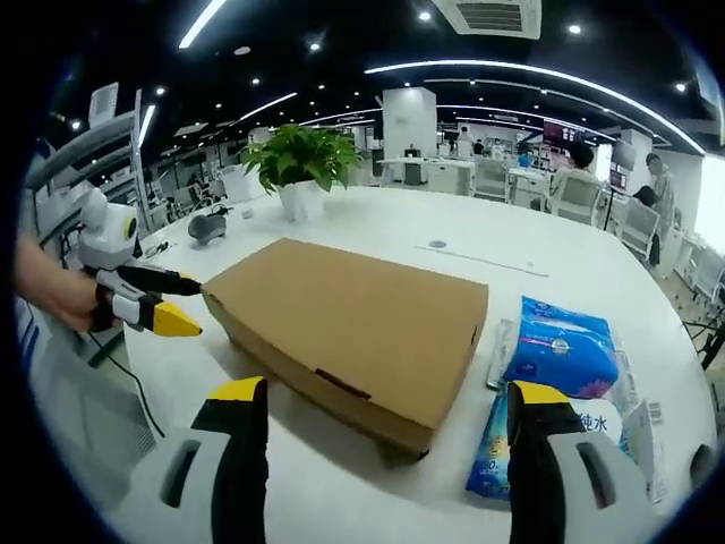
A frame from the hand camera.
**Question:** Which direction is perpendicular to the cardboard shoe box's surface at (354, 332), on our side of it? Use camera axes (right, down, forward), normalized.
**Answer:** [-0.10, -0.85, -0.51]

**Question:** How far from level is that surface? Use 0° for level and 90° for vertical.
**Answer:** 2°

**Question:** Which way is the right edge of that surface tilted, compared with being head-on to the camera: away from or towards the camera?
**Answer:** Towards

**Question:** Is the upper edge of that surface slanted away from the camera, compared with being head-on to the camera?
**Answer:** Yes

